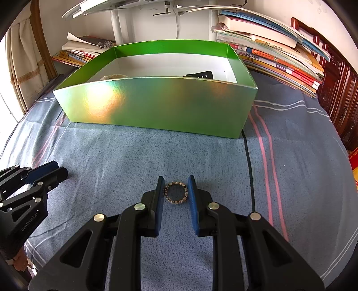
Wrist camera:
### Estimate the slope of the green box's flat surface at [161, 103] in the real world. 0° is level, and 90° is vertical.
90 deg

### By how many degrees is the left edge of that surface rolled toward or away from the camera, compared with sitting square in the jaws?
away from the camera by 10 deg

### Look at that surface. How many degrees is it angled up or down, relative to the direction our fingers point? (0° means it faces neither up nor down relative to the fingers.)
down by 40 deg

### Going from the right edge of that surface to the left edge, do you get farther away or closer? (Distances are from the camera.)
farther away

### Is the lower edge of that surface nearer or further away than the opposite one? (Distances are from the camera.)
further away

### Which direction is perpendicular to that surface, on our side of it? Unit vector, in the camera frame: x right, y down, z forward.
[-0.17, 0.81, -0.56]

